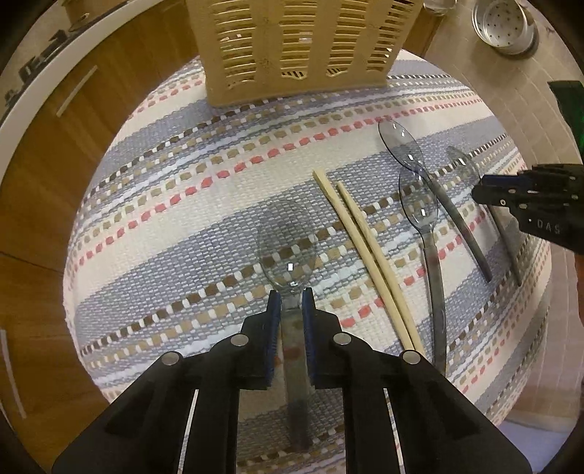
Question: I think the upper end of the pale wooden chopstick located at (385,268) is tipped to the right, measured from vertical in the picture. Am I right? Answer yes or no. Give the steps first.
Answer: Ends: upper (338,181); lower (422,357)
Result: no

